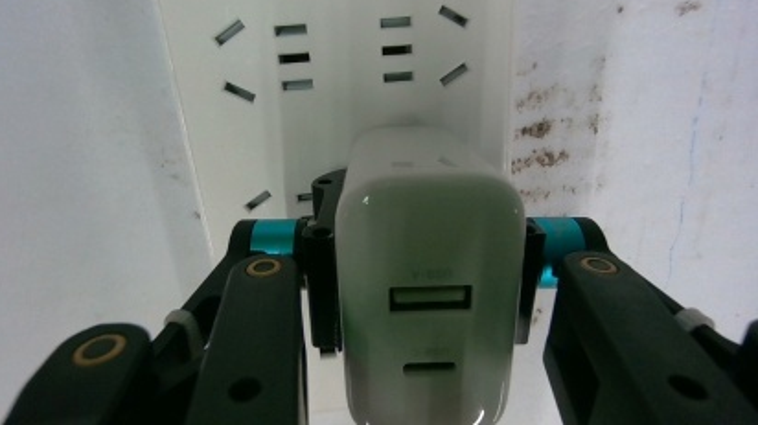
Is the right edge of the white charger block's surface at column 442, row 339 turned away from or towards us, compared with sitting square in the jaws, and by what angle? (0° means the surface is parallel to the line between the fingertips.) 1° away from us
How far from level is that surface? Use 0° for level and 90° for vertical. 5°
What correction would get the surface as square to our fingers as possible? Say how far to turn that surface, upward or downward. turn it 2° downward
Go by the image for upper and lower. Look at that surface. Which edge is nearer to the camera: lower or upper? the upper edge
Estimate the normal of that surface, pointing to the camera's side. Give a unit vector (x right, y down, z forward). (0.05, 0.30, -0.95)
